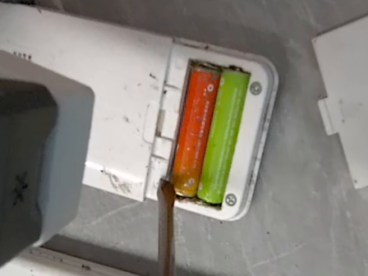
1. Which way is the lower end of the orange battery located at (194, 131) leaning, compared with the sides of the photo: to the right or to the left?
left
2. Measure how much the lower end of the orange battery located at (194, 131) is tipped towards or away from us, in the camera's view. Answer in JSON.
{"direction": "away", "degrees": 5}
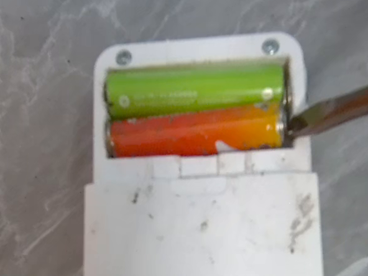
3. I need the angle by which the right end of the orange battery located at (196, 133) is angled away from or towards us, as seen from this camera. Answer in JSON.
{"direction": "towards", "degrees": 7}
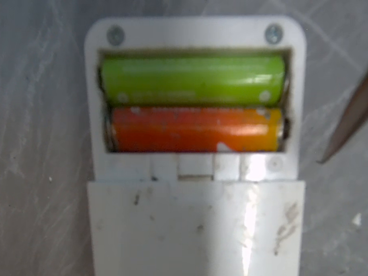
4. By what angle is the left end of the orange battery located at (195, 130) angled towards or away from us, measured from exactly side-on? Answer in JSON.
{"direction": "away", "degrees": 2}
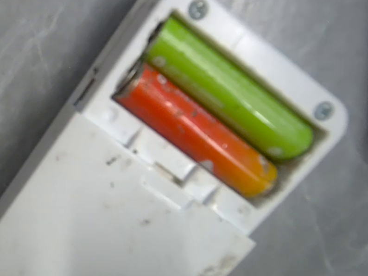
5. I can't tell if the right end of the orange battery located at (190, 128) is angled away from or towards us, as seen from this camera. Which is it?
away
